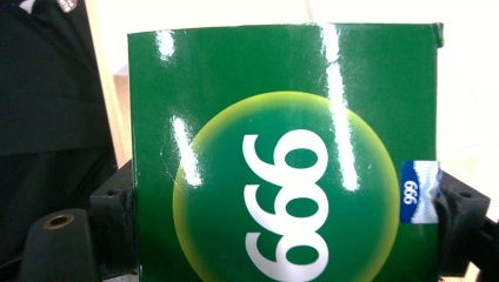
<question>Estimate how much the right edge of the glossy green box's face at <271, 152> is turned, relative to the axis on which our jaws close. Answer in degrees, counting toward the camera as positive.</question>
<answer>2</answer>
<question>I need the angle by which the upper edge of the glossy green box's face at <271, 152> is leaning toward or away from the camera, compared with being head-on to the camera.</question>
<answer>Toward the camera by 7 degrees</answer>
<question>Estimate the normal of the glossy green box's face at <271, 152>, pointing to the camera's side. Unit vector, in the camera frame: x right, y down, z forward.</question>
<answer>x=-0.03, y=0.07, z=-1.00</answer>
